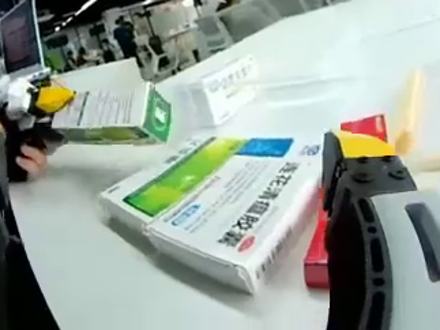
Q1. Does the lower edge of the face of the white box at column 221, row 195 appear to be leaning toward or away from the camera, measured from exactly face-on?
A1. toward

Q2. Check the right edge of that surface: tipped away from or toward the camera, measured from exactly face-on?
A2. toward

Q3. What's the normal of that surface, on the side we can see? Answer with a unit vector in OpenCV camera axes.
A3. x=-0.29, y=-0.81, z=-0.50

